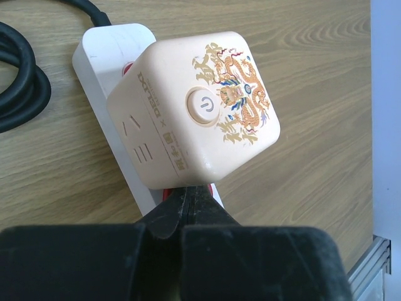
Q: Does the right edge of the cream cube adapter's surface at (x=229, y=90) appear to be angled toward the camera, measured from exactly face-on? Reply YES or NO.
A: NO
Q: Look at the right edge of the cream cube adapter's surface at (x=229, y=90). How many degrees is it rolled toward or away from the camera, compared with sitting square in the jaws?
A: Away from the camera by 32 degrees.
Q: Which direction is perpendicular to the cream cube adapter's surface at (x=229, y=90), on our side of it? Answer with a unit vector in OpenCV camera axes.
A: [0.52, -0.13, -0.85]
